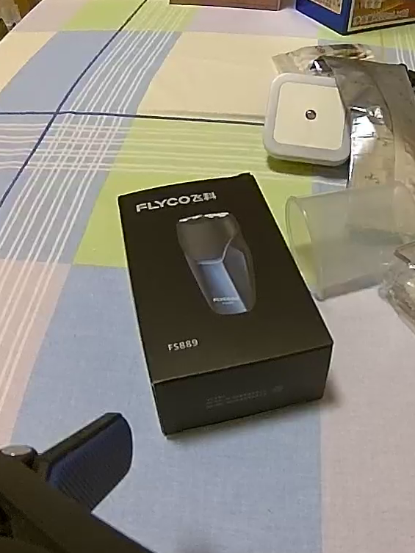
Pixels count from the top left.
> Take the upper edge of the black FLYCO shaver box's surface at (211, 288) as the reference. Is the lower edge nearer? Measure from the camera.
Yes.
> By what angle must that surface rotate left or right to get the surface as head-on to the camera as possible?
Turn it right by 2 degrees.
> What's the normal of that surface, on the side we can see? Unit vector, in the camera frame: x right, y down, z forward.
(-0.03, -0.68, -0.73)
